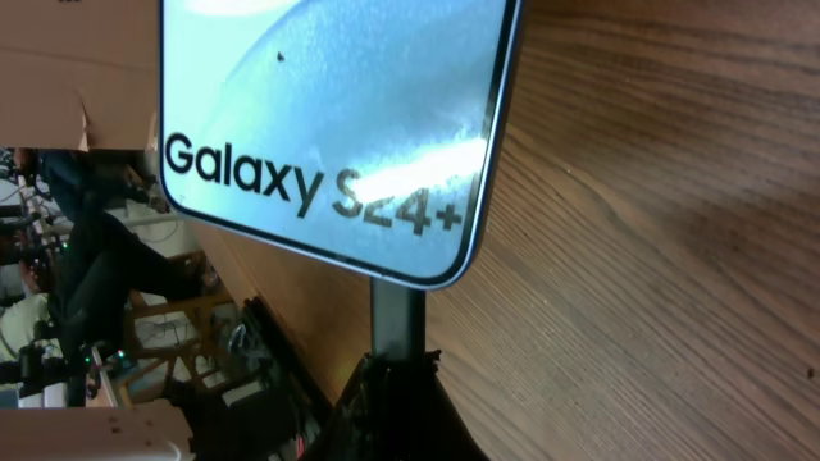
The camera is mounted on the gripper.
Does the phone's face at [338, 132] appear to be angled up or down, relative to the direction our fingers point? Up
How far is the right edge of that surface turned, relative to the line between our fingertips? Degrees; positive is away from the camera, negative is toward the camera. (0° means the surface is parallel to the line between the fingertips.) -22
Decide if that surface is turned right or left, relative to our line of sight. Left
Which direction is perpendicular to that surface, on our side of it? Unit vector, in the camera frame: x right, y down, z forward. x=-0.37, y=0.17, z=-0.91
